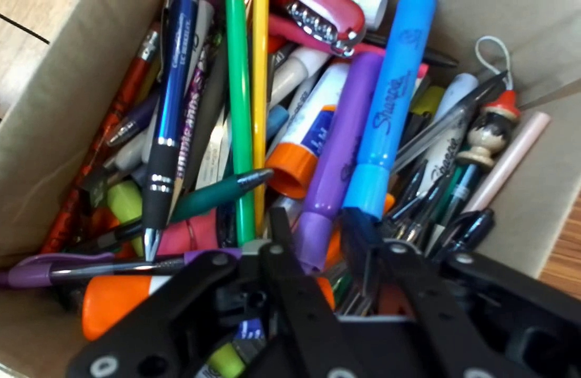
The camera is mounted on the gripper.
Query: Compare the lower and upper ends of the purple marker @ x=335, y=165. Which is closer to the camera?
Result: lower
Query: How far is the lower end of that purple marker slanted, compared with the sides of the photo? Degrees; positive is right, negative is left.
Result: -18
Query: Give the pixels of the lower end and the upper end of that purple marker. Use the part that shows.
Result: x=301, y=270 and x=371, y=52
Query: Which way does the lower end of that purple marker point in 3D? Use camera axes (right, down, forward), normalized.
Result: [-0.31, 0.89, -0.34]
